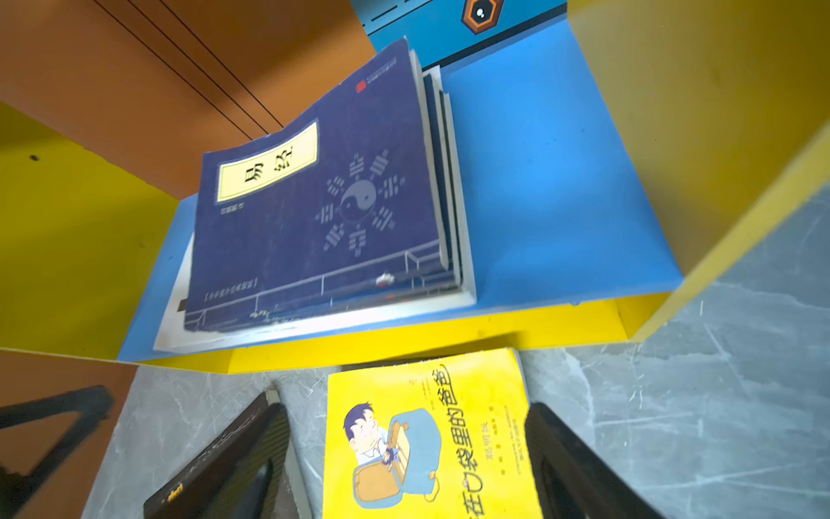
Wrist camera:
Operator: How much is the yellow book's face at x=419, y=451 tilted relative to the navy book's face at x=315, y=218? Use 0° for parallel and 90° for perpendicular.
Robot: 4 degrees.
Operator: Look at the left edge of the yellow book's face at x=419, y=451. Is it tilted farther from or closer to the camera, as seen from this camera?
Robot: Farther from the camera.
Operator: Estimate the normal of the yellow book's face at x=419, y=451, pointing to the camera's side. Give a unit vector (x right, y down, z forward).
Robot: x=-0.42, y=-0.35, z=-0.84
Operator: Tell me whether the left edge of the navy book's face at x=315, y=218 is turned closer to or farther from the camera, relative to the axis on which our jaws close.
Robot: Farther from the camera.
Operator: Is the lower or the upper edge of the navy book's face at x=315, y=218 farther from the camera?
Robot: The upper edge.
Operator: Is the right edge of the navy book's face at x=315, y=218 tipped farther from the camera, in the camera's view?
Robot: No.
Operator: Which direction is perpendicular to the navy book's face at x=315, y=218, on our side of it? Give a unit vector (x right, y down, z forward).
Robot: x=-0.42, y=-0.27, z=-0.86
